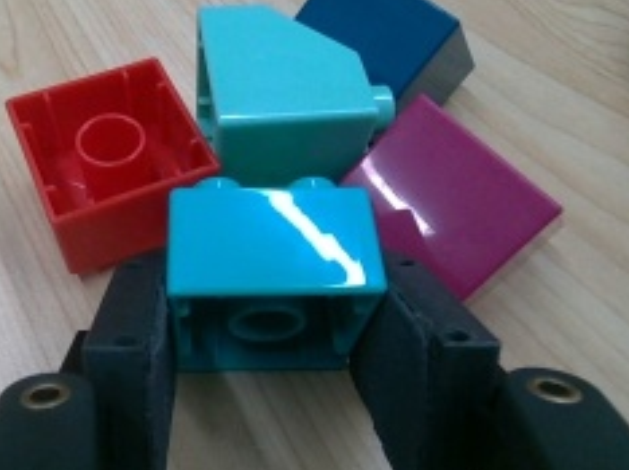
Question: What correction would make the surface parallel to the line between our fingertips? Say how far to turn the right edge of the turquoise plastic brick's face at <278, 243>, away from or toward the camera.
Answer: turn it away from the camera by 1 degree

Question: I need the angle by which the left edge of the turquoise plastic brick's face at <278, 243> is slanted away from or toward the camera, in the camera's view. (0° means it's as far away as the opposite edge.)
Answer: toward by 5 degrees

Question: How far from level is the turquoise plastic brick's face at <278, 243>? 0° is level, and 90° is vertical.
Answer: 6 degrees

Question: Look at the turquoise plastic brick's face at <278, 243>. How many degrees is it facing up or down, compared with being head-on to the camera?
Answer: up by 26 degrees

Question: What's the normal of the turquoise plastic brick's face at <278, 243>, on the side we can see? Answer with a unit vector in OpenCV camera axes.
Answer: (0.13, -0.45, -0.88)

